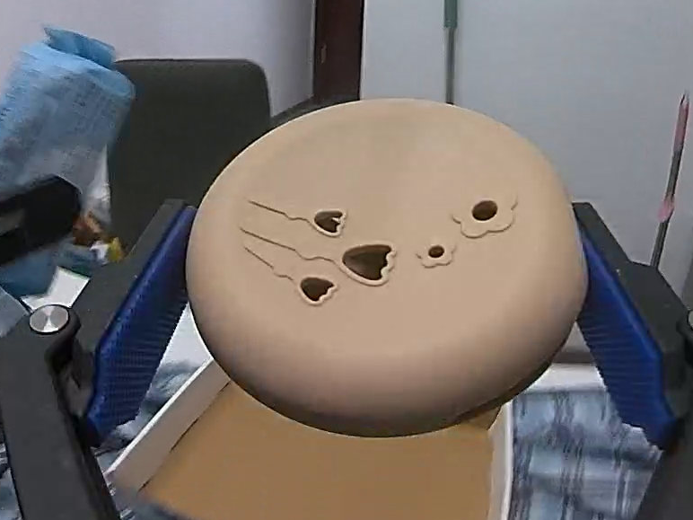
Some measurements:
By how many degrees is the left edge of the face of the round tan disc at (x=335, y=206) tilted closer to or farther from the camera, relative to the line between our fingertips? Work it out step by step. Normal (right, down, forward): [-0.15, -0.60, -0.79]
Line between the fingertips: [1.00, 0.01, -0.04]
Result: Farther from the camera by 7 degrees.
